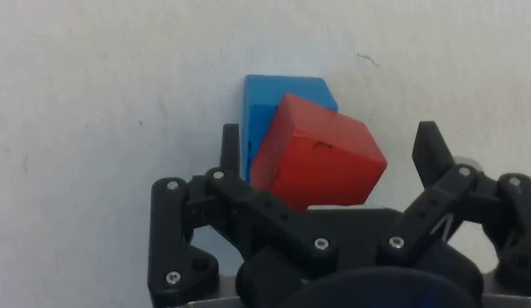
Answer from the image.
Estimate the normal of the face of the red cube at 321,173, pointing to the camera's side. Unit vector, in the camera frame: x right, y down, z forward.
x=-0.01, y=0.51, z=-0.86
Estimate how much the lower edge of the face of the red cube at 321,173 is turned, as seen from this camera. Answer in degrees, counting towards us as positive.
-33
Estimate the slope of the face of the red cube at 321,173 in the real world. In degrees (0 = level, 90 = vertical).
6°.
